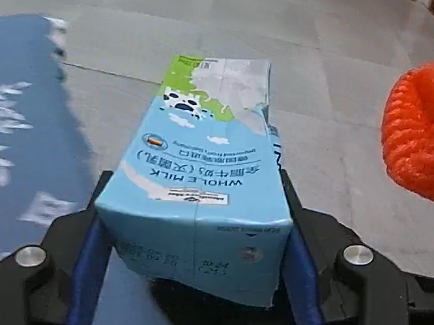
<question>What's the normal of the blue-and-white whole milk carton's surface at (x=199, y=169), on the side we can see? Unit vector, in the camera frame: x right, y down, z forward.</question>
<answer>[0.05, -0.84, -0.54]</answer>
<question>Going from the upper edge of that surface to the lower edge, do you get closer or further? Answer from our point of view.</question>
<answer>Closer.</answer>
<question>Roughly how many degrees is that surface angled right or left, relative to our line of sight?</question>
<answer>Right by 3°.</answer>
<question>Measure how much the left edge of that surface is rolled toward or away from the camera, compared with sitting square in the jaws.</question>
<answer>Toward by 1°.</answer>
